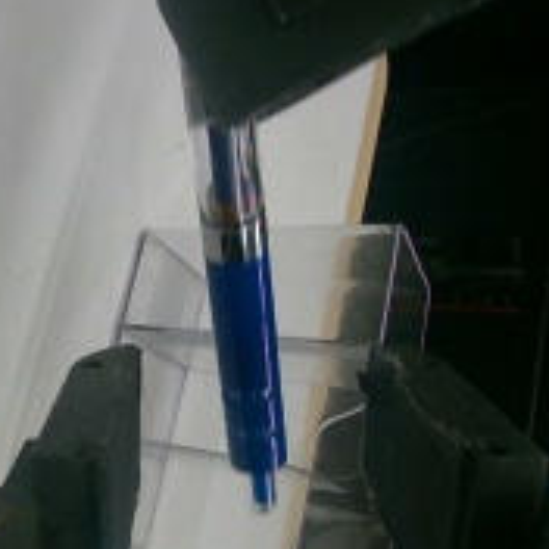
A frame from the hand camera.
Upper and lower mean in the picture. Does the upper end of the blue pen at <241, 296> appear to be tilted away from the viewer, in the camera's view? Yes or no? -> No.
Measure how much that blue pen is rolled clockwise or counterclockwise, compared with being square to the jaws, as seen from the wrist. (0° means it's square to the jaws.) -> CCW by 8°.
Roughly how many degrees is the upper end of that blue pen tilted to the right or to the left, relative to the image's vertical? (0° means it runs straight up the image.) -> Left by 6°.
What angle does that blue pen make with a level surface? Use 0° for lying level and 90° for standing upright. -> 2°.
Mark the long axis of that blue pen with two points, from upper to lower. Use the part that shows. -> <217, 71> and <264, 510>
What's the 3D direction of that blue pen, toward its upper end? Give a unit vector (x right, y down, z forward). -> [-0.10, -0.98, -0.20]
